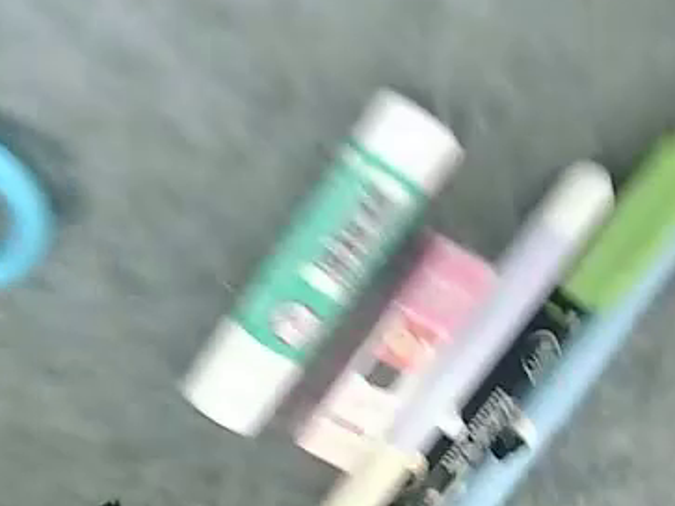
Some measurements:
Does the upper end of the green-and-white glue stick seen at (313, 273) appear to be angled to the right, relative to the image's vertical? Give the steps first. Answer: Ends: upper (426, 111); lower (210, 419)
Result: yes
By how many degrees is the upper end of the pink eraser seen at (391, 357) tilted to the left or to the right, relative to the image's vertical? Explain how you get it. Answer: Ends: upper (472, 251); lower (315, 458)
Result: 37 deg right
